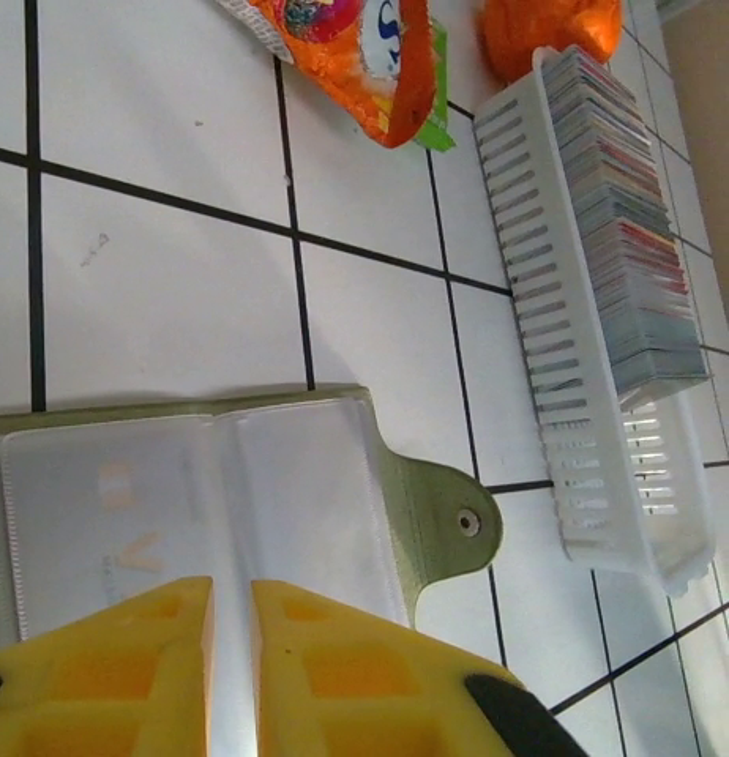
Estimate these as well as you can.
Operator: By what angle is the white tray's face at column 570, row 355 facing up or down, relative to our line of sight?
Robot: 3° down.
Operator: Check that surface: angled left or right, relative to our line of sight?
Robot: Left.
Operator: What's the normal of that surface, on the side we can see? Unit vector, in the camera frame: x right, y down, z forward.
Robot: [-0.81, 0.06, -0.59]
